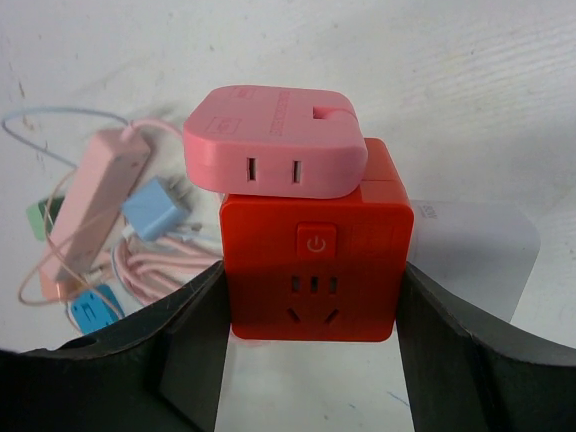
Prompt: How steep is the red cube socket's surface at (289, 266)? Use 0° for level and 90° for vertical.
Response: 32°

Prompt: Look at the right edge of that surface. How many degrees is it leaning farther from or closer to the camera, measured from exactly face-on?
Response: 3° closer to the camera

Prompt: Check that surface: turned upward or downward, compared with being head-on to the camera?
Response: downward

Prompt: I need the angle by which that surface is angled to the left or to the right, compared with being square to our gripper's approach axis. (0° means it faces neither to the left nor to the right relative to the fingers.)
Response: 1° to the right

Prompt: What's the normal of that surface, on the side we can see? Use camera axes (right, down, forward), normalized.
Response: (-0.05, 0.53, -0.85)

